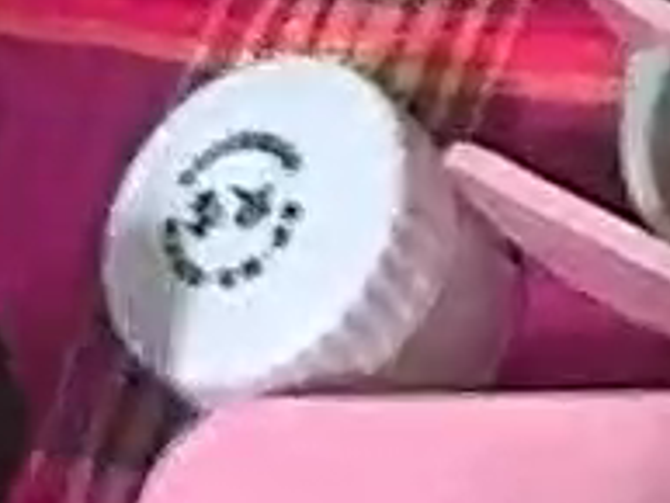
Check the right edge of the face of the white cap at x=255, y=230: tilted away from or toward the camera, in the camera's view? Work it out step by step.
Normal (right, down, forward): x=-0.51, y=-0.47, z=-0.72
Result: Toward.
